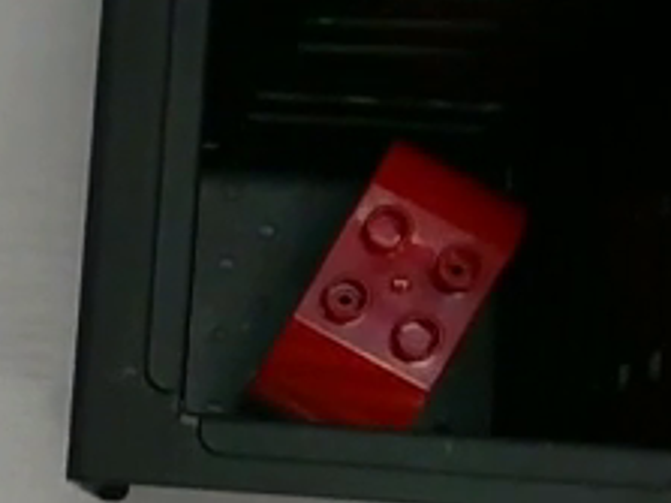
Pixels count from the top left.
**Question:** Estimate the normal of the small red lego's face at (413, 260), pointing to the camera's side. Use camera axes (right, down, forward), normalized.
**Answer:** x=0.12, y=-0.23, z=-0.96

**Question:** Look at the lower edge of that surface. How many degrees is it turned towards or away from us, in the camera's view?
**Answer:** 13 degrees towards

